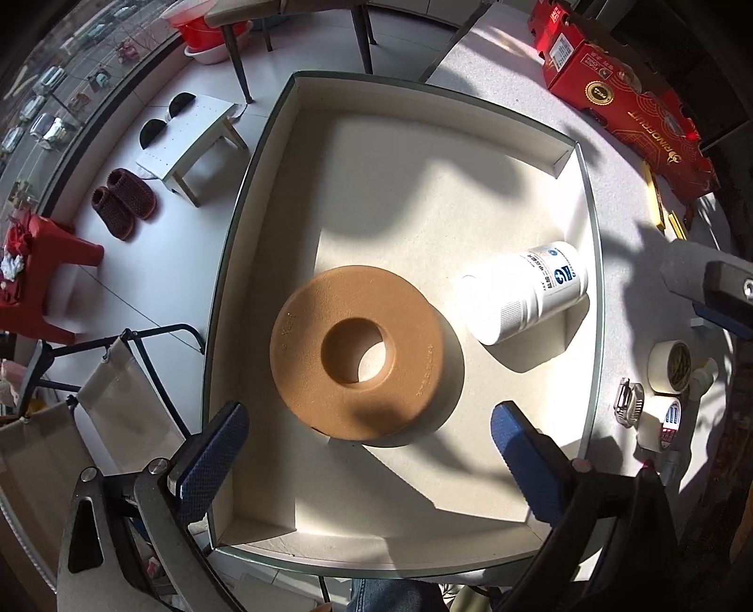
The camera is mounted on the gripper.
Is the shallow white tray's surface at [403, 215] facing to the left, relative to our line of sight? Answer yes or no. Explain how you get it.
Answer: Normal (right, down, forward): (0.09, -0.13, -0.99)
Result: No
